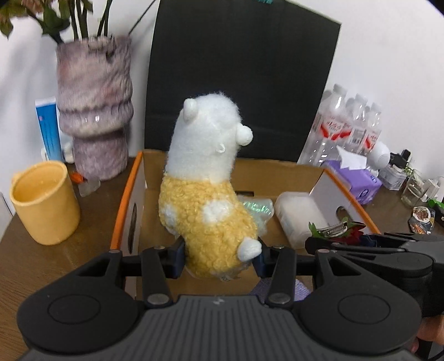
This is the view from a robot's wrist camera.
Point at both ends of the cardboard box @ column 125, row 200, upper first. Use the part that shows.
column 140, row 151 and column 113, row 250
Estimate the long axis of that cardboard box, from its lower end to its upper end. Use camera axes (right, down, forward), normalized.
[-0.15, -0.62, 0.77]
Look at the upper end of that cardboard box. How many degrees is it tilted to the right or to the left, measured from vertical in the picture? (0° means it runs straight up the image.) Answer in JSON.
{"direction": "right", "degrees": 15}
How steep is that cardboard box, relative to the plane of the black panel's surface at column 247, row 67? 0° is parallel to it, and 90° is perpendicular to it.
86°
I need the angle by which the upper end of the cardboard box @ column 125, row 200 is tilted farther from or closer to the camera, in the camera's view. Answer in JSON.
{"direction": "farther", "degrees": 48}
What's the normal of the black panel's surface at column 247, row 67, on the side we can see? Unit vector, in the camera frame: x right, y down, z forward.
[0.11, 0.57, -0.82]
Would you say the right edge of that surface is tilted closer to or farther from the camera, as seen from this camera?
farther
